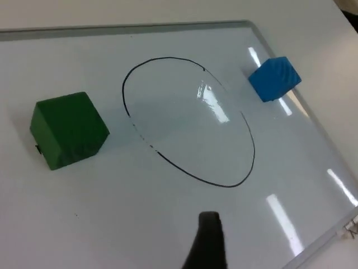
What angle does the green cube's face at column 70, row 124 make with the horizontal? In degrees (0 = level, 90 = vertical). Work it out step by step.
Normal (right, down, forward): [0.46, -0.45, -0.77]
Up: [0.46, -0.50, -0.74]
Result: 3 deg
